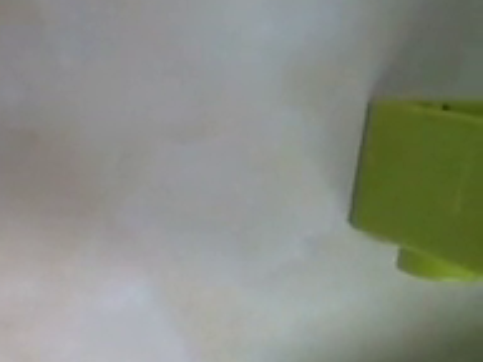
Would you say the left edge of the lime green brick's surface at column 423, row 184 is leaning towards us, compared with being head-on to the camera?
no
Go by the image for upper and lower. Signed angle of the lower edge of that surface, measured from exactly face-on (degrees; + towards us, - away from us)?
4
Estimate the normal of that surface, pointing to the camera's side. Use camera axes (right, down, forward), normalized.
[-0.84, -0.05, -0.54]
